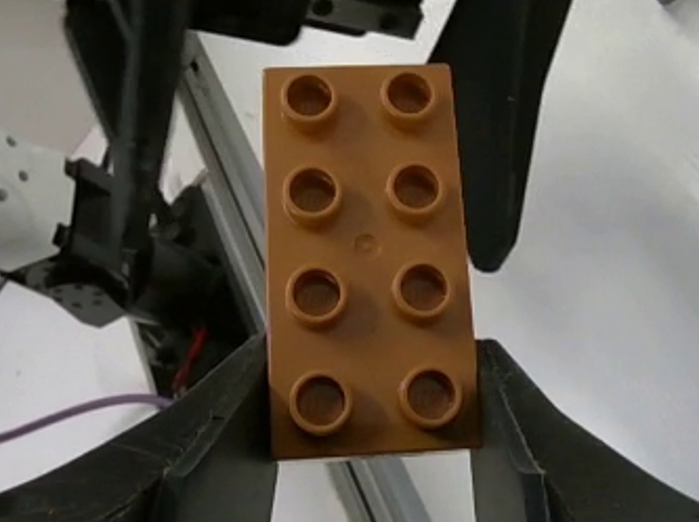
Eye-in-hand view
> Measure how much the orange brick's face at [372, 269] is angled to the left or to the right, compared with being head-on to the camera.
left by 1°
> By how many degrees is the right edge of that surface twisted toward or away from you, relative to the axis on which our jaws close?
away by 2°
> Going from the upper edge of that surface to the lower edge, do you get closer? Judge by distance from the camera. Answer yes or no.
yes
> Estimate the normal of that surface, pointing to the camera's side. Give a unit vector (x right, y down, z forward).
(-0.04, -0.27, -0.96)
